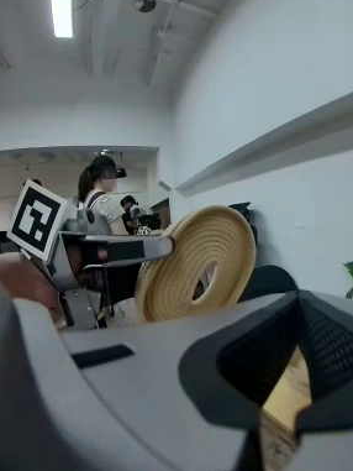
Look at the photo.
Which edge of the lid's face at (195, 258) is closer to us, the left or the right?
the left edge
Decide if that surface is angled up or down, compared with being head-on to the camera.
down
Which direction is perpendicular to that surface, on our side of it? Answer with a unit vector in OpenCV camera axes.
x=0.27, y=0.19, z=-0.94
